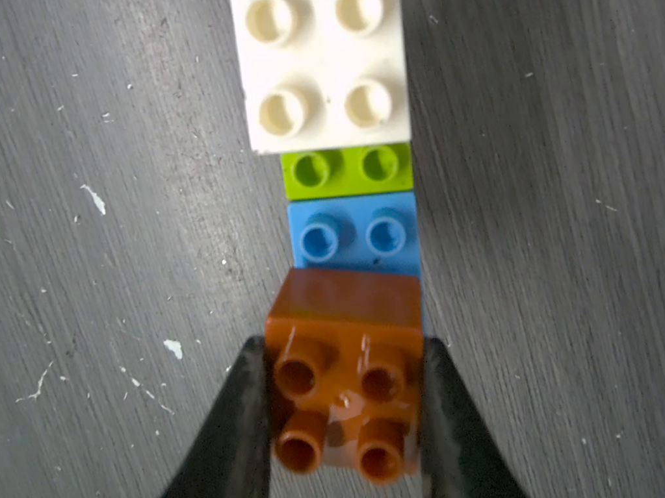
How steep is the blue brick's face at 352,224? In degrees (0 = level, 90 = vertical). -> 5°
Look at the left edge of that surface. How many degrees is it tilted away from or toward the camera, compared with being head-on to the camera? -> 6° away from the camera
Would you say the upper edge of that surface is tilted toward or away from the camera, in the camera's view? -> toward the camera
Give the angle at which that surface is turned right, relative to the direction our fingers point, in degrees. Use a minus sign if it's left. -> -3
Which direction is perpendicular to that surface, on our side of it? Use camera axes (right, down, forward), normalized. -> (-0.13, 0.48, -0.87)
